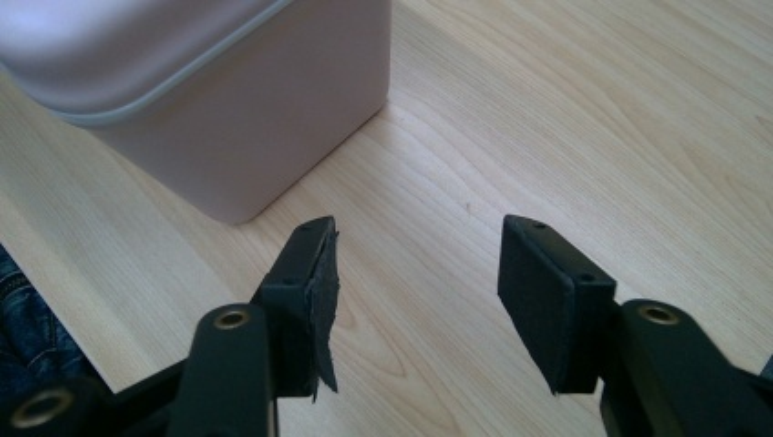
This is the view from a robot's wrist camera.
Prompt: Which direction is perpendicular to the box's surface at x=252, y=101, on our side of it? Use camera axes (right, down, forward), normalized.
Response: [0.69, 0.69, -0.22]

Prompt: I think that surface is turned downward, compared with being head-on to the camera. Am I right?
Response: yep

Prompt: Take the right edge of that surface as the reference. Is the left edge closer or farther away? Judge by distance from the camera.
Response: closer

